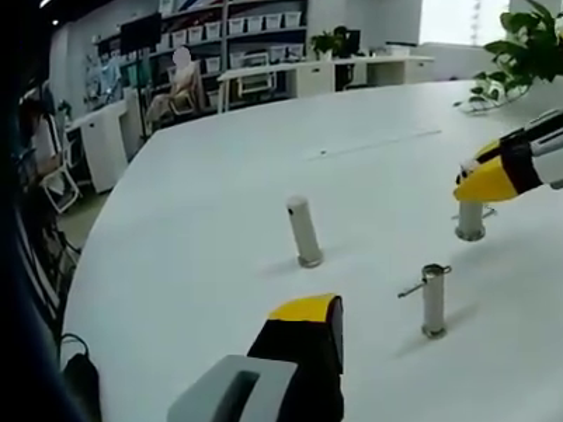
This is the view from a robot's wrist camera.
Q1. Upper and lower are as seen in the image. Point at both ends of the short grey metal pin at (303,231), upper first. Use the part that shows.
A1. (295,196) and (313,267)

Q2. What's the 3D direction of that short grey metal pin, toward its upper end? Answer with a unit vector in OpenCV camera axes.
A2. [-0.21, -0.85, -0.48]

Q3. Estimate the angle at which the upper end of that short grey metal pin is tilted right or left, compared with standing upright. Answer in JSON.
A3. {"direction": "none", "degrees": 0}

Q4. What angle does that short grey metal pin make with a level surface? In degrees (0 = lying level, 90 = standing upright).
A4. 89 deg.

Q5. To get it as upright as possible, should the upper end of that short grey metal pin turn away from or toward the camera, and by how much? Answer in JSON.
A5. {"turn": "toward", "degrees": 1}

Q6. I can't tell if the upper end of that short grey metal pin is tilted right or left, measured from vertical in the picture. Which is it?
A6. Left.

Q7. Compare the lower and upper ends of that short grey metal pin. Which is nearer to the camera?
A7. Upper.

